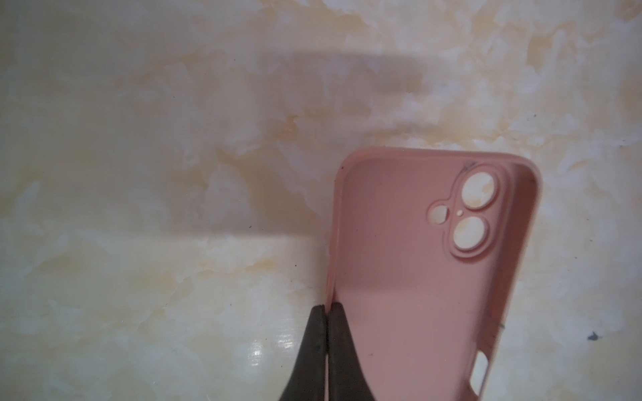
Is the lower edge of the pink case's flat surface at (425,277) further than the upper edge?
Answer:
yes
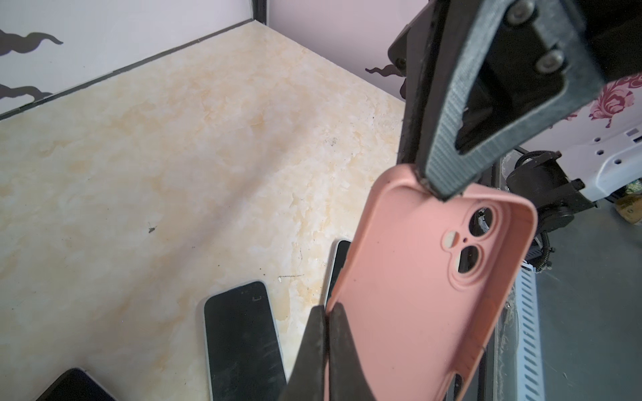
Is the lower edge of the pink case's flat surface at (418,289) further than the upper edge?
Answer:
yes
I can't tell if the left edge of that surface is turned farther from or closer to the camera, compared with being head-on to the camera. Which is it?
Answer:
closer
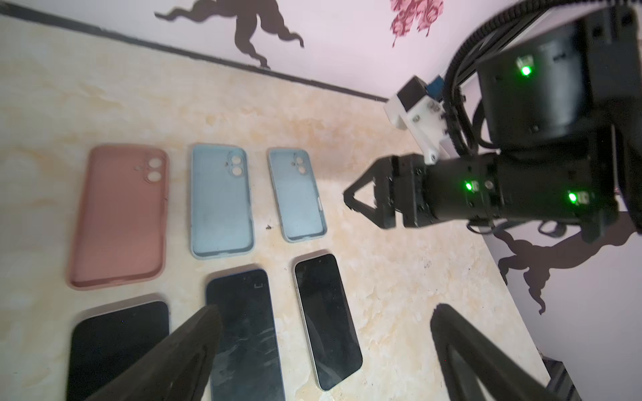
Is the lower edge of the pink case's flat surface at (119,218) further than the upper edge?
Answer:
no
